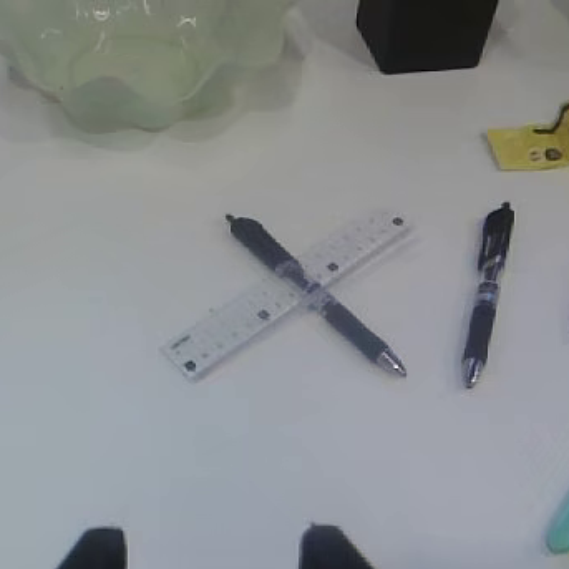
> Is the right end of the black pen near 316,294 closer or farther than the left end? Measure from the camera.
Closer
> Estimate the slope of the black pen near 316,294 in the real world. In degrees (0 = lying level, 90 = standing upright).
0°
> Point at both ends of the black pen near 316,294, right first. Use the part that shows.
403,376 and 230,213
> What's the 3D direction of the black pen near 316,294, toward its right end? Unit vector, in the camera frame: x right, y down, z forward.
(0.63, 0.60, -0.48)
